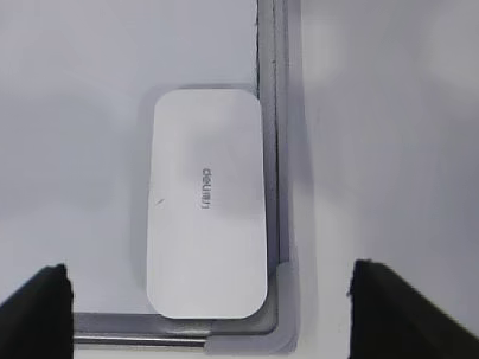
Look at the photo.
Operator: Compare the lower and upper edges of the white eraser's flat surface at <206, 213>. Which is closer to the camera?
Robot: the lower edge
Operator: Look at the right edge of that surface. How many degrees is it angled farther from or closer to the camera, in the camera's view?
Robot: closer to the camera by 4 degrees
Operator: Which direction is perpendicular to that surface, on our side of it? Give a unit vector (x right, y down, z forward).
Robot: [-0.02, -0.45, -0.89]
